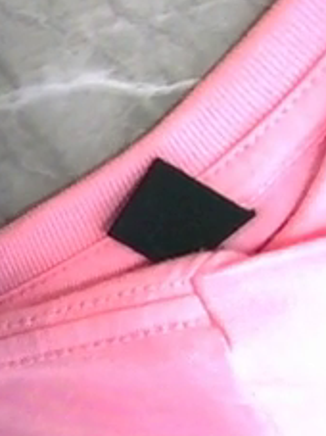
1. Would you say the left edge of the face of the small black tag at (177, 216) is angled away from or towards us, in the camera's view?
Towards us
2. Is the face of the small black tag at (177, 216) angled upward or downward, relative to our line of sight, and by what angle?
Downward by 17 deg
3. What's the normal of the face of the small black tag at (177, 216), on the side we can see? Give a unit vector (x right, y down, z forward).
x=0.25, y=0.28, z=-0.93
